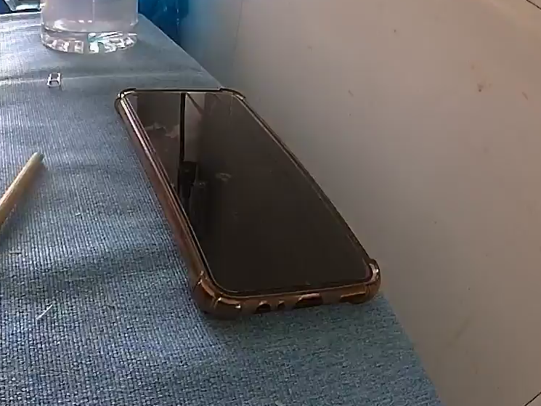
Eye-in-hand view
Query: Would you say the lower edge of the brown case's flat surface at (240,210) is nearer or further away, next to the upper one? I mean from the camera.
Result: Nearer
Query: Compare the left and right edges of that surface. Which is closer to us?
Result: Left
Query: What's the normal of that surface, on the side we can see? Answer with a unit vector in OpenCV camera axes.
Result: (0.26, -0.77, -0.58)
